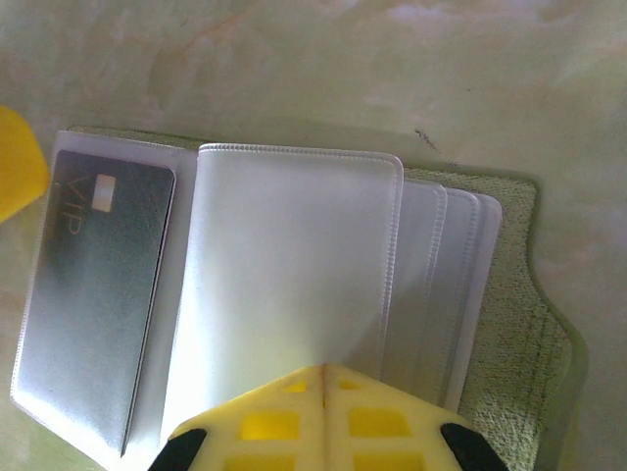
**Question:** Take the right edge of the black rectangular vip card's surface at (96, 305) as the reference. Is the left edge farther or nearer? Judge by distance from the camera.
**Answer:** farther

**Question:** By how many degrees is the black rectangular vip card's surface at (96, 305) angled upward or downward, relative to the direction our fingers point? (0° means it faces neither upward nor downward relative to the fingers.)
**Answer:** 27 deg up

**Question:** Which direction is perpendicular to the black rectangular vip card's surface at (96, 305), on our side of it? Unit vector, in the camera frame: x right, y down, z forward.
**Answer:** [-0.41, -0.02, -0.91]

